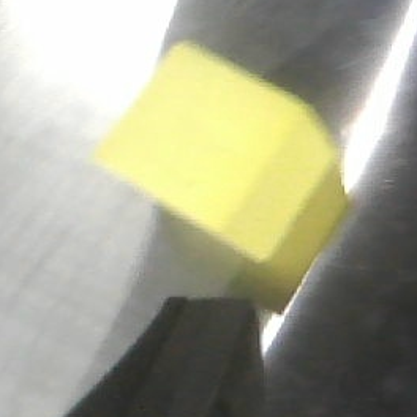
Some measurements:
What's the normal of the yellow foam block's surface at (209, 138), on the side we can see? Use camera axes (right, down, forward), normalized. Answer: (-0.30, -0.31, -0.90)
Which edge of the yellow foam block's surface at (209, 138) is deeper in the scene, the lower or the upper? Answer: Upper.
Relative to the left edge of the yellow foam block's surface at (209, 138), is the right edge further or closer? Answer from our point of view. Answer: Closer.
